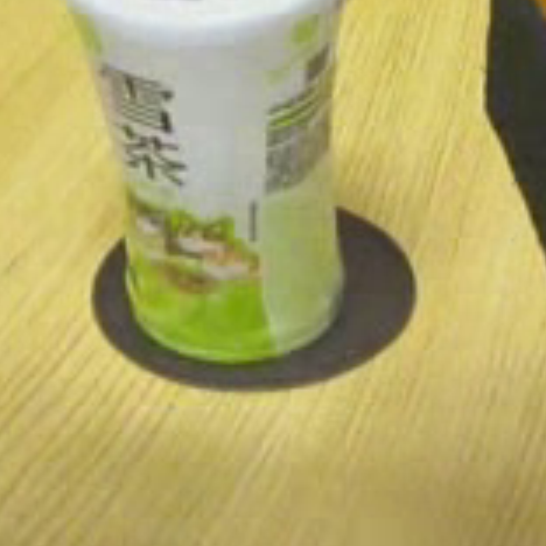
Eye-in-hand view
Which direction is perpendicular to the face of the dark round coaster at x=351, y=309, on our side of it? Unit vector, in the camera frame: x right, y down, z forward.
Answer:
x=-0.12, y=-0.51, z=-0.85
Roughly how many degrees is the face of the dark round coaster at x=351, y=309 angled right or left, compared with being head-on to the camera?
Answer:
Left by 5°.
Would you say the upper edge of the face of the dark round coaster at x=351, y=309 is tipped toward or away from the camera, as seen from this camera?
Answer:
Away from the camera.
